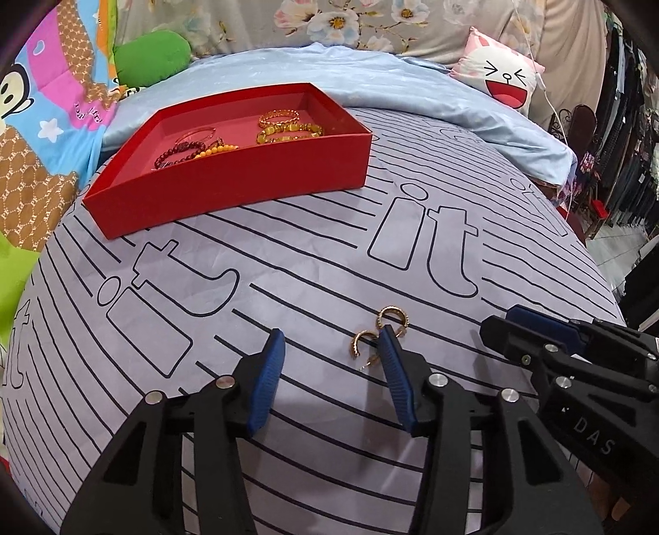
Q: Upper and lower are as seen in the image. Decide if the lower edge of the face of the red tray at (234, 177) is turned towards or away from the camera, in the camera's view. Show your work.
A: Normal (right, down, forward): [0.26, 0.80, -0.55]
Result: away
